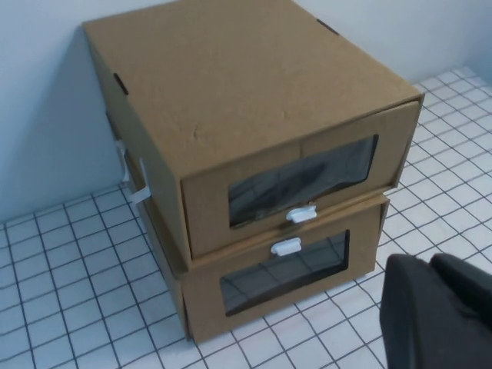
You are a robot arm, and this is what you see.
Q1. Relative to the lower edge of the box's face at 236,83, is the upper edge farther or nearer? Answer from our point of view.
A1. farther

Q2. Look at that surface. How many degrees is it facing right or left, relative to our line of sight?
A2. left by 4 degrees

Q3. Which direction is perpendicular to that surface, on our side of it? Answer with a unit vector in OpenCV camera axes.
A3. [-0.02, -0.71, -0.70]

